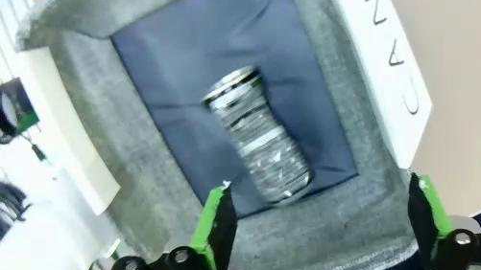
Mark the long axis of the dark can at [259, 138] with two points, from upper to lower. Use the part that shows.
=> [224, 76] and [296, 200]
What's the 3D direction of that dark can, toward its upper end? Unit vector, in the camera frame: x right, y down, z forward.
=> x=-0.48, y=-0.81, z=-0.34
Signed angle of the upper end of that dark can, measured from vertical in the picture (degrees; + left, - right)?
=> 30
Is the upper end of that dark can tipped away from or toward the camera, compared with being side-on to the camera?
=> Toward the camera.
